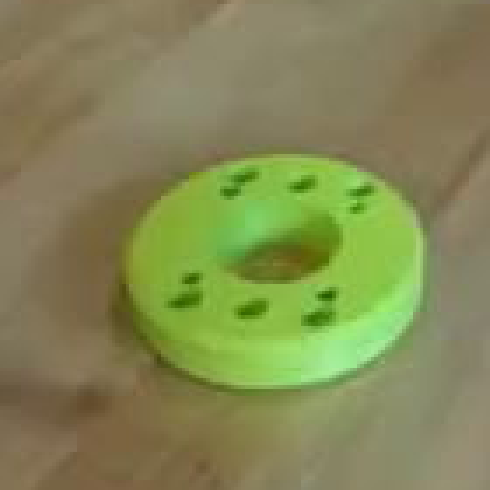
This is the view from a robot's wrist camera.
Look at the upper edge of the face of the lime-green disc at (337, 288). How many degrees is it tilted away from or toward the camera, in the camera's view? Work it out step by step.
Normal (right, down, forward): (-0.12, -0.74, -0.66)
Result: 46° away.
